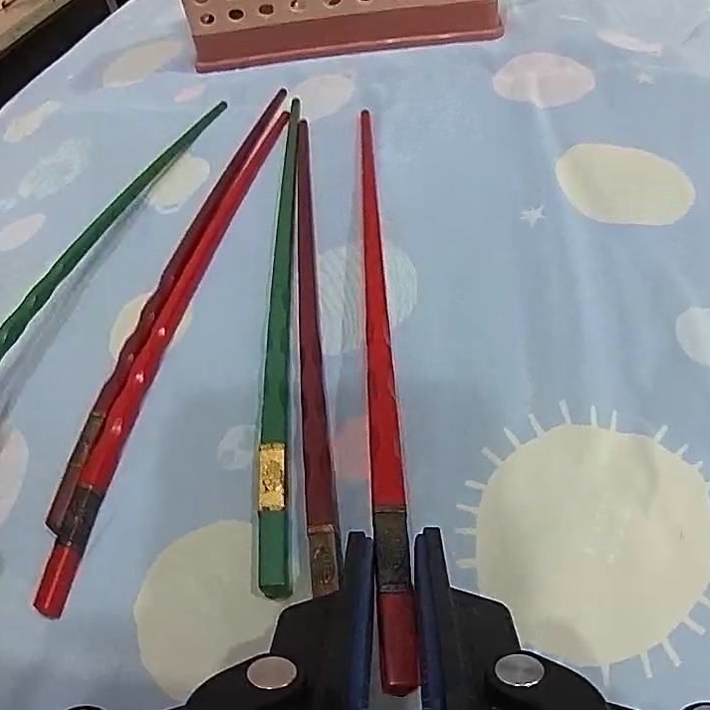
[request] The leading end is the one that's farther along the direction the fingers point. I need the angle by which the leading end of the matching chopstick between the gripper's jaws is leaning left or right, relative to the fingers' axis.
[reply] 4° left
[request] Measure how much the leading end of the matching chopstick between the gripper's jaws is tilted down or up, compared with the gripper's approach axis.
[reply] 33° up
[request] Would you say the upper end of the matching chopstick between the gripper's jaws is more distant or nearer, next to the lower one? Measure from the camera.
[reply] more distant
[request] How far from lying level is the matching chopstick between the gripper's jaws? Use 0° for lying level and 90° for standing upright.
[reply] 8°
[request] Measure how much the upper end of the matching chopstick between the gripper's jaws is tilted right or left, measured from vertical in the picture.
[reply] 4° left
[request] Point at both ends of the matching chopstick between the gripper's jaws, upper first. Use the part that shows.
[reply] (364,111) and (403,695)
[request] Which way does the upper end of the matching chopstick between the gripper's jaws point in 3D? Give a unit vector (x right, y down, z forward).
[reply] x=-0.02, y=-0.68, z=0.73
